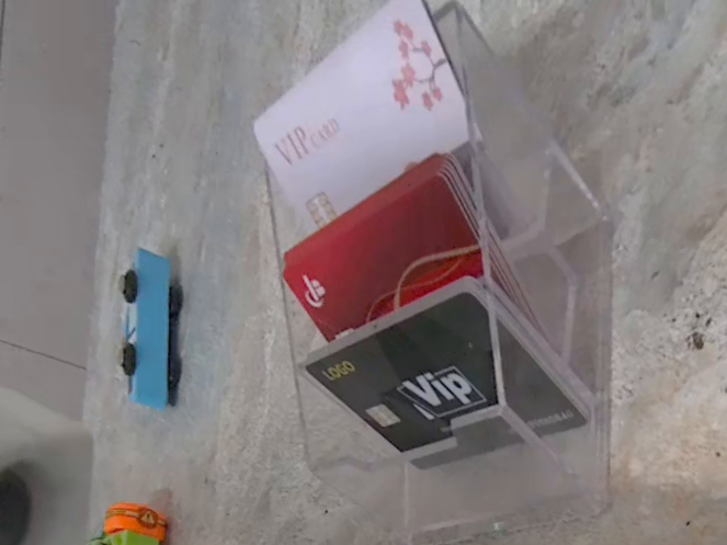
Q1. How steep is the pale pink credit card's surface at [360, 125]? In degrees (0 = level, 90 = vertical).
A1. 39°

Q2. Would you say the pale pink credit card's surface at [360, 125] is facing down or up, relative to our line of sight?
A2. down

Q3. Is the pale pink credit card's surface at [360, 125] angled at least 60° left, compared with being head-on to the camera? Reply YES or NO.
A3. NO

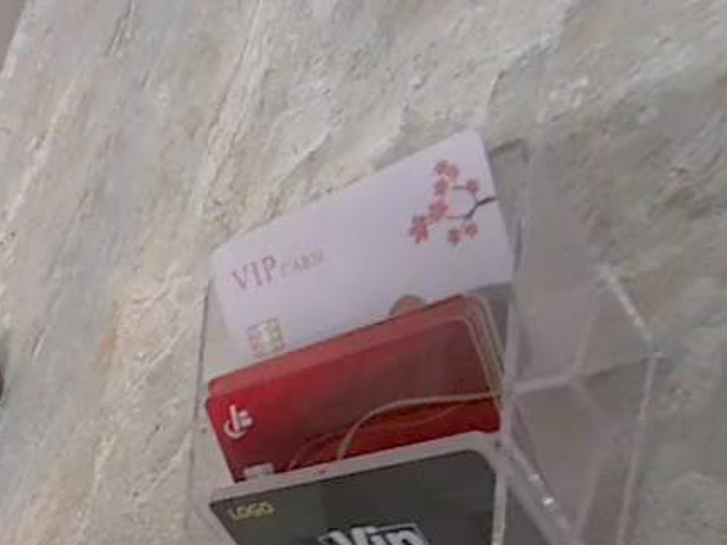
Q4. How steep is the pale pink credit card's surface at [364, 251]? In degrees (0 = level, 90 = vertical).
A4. 38°

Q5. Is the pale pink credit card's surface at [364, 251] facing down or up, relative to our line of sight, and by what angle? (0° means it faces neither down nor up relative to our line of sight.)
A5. down by 9°

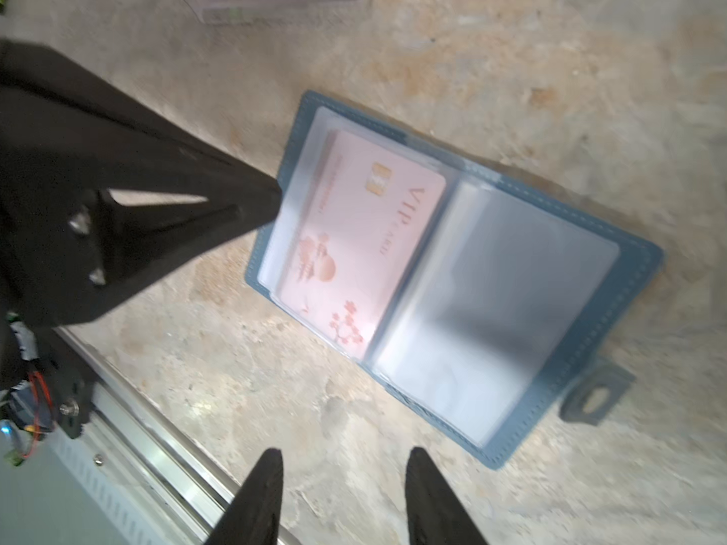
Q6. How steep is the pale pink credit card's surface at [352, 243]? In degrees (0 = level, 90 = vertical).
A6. 1°

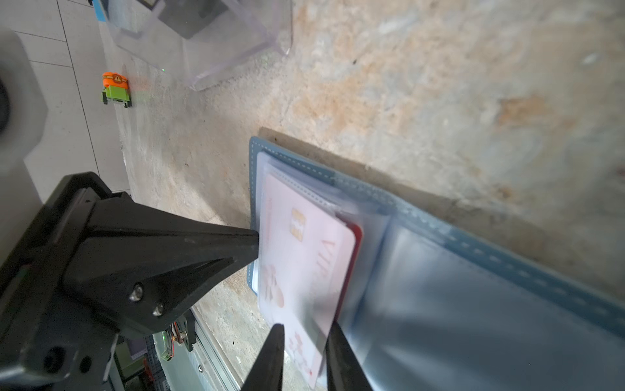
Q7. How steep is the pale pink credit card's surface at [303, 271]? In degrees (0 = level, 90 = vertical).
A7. 8°

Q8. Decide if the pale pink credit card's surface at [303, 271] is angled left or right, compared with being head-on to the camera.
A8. left

